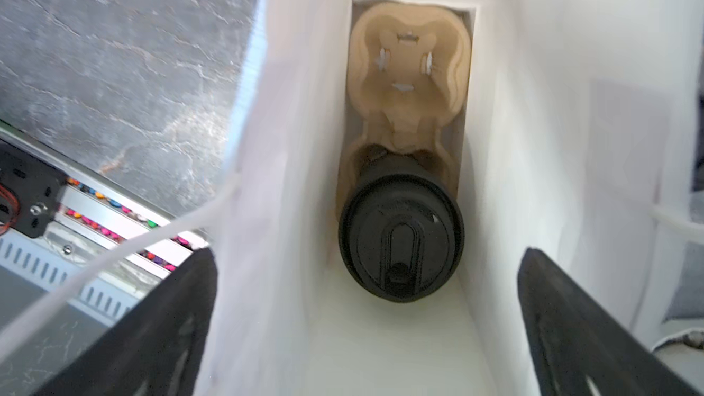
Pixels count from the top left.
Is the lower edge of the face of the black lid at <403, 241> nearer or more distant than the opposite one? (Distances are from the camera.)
More distant
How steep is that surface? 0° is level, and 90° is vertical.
1 degree
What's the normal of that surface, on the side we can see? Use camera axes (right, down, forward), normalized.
[-0.06, 0.36, -0.93]
